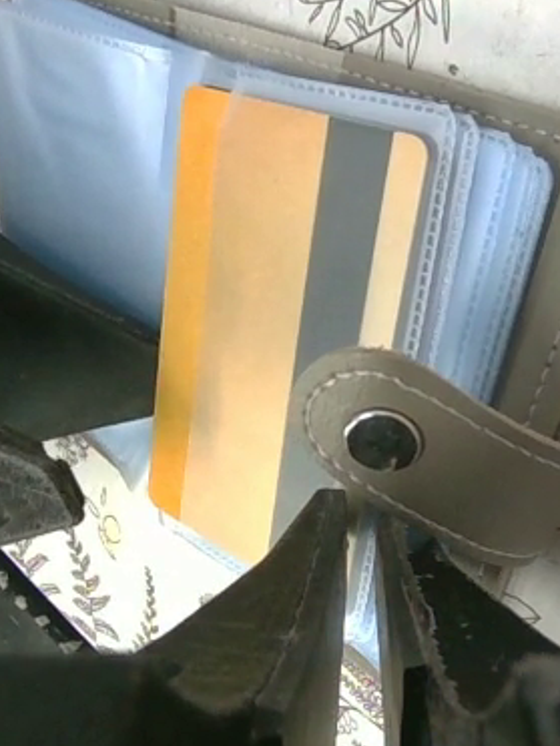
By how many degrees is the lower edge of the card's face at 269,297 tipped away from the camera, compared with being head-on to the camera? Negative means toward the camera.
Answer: 9
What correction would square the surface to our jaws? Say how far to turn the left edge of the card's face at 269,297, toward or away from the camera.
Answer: turn it toward the camera by 35°
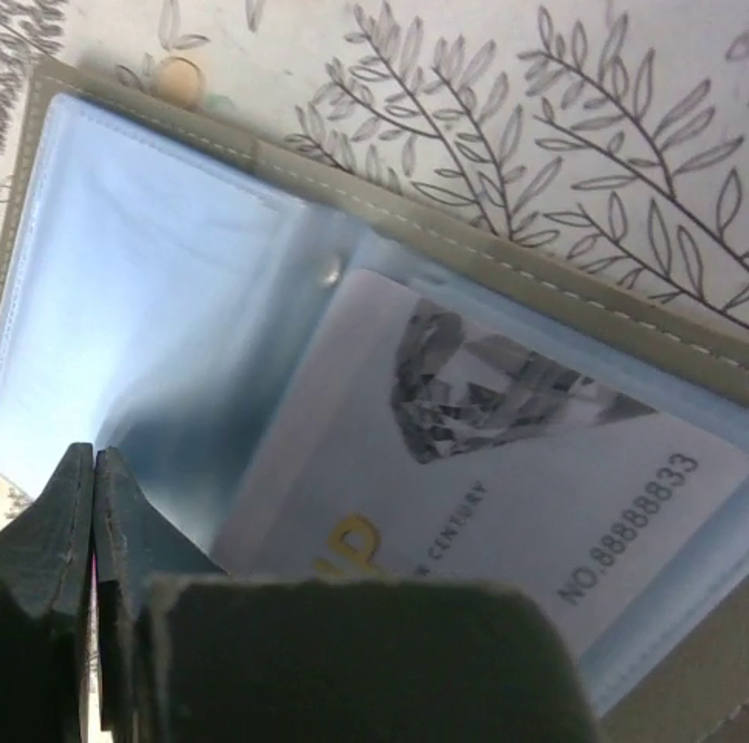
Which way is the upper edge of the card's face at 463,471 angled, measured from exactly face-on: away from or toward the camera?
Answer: toward the camera
